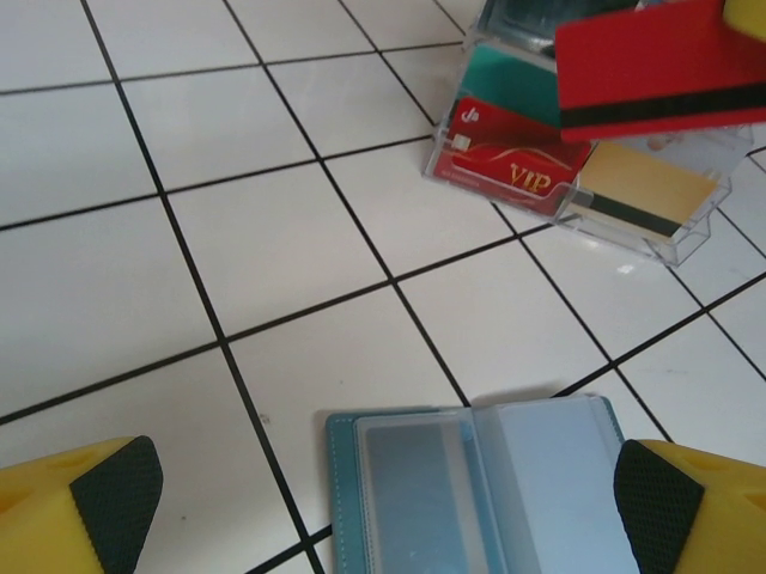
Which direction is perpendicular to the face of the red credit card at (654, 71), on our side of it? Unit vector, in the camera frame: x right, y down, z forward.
[-0.46, 0.28, -0.84]
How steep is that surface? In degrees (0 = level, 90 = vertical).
64 degrees
